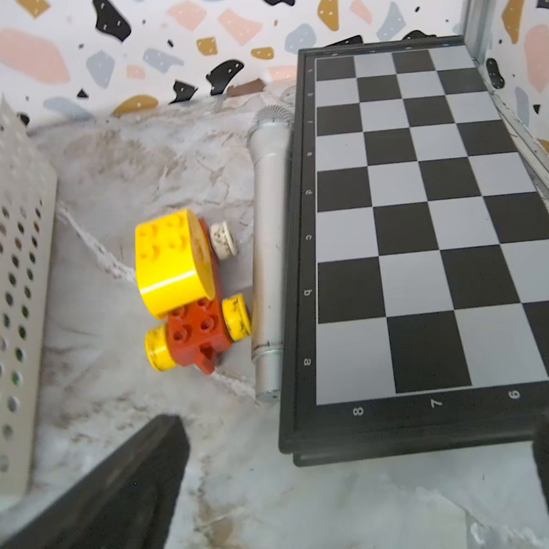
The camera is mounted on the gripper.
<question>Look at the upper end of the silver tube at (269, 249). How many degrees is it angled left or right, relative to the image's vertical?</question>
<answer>0°</answer>
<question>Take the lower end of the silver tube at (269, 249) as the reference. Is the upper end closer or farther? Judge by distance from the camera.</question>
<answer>farther</answer>
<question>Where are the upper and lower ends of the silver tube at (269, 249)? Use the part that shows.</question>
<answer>(270, 104) and (268, 401)</answer>
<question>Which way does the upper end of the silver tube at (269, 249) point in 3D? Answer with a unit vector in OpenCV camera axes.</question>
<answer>[-0.02, -0.87, 0.50]</answer>
